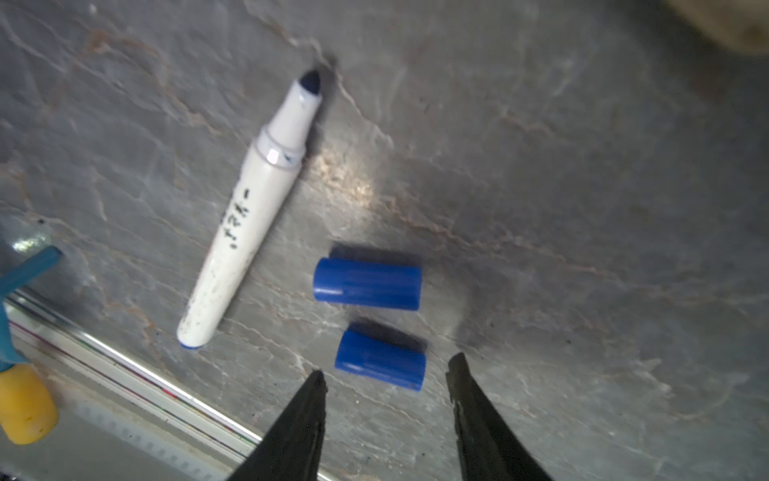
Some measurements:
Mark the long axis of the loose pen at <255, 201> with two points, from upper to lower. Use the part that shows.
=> <317, 69> and <187, 348>
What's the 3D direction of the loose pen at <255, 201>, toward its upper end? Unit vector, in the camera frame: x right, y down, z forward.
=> x=0.58, y=-0.65, z=-0.49
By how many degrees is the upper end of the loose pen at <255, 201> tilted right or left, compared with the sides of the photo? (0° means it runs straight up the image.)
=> 25° right
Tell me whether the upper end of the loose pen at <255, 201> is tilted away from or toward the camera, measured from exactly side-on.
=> Toward the camera
